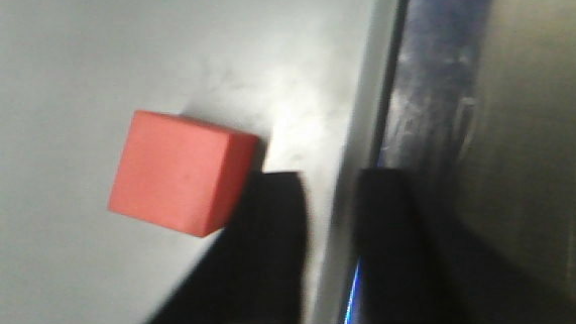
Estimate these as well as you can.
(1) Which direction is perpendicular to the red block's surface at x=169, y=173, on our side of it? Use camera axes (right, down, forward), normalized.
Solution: [-0.19, 0.00, -0.98]
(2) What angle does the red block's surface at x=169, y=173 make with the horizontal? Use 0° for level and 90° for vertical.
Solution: 2 degrees
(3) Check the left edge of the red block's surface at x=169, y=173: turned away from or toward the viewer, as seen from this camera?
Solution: Away
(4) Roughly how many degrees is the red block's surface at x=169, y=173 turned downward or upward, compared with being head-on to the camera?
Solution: 1 degree down
